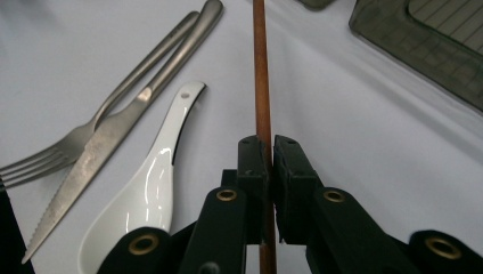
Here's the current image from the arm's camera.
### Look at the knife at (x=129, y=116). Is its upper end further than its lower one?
yes

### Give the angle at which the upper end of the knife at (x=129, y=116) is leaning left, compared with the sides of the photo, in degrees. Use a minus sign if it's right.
-40

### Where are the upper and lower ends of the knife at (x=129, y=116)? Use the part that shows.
(x=222, y=5) and (x=10, y=258)

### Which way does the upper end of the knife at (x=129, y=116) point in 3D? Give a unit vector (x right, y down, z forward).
x=0.50, y=-0.80, z=0.33

